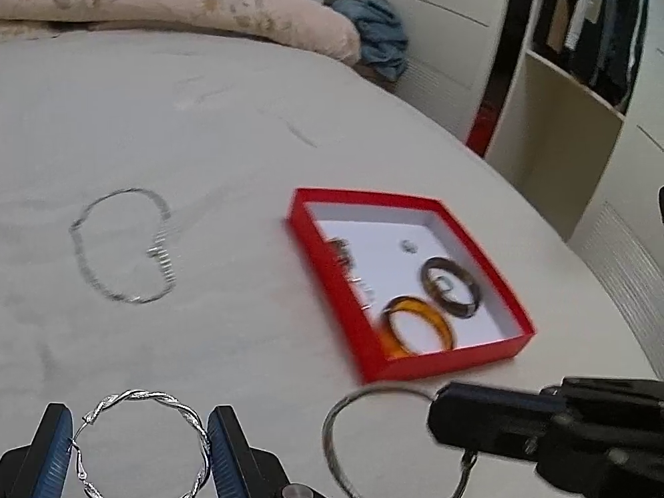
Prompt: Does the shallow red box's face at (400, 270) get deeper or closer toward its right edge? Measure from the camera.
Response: Deeper.

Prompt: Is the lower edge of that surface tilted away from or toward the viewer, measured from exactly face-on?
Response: Toward.

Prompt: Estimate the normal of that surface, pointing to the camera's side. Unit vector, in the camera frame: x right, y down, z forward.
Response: [0.31, -0.76, -0.57]

